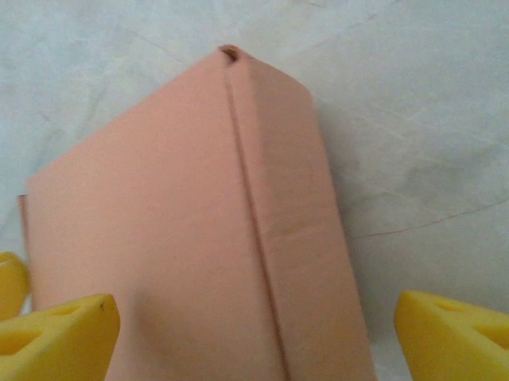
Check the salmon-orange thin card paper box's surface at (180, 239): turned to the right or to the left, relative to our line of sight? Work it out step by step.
Normal (right, down, forward): x=-0.58, y=-0.03, z=-0.81
Result: Left

